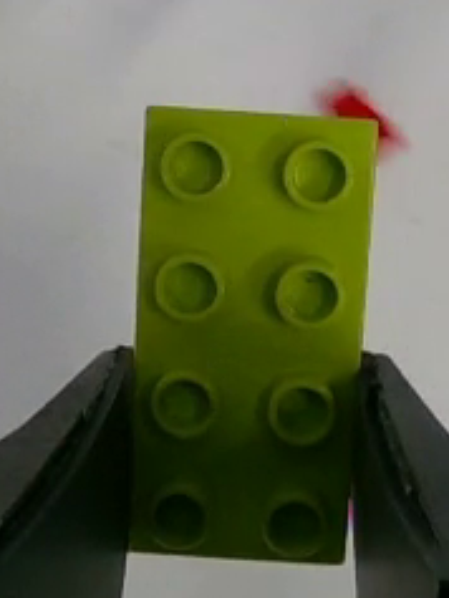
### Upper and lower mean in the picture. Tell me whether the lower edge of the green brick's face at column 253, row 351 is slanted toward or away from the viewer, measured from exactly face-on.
Away

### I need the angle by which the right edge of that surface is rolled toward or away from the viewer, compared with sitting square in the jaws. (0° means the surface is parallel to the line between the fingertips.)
Away by 3 degrees

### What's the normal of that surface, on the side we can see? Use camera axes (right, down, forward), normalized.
x=-0.02, y=0.15, z=-0.99

